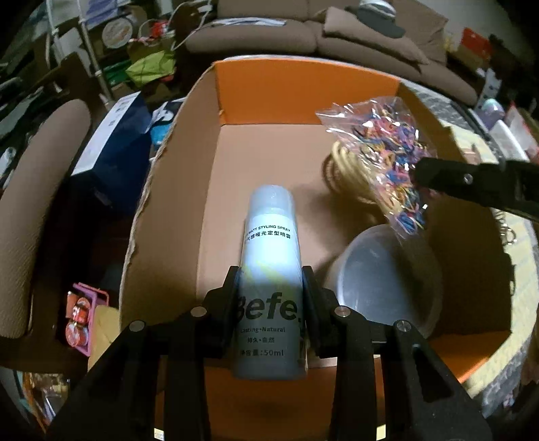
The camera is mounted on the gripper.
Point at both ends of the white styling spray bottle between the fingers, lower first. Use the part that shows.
(271,380) and (272,185)

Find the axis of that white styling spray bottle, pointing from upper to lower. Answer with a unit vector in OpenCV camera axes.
x=-0.01, y=0.77, z=-0.64

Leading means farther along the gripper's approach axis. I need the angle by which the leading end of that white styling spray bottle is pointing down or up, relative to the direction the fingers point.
35° up.

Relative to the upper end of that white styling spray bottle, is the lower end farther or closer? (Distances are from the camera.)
Closer.

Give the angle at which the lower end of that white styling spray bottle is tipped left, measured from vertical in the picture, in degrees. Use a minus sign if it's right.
0

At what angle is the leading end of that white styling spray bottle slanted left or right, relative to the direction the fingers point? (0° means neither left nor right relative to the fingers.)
1° right.

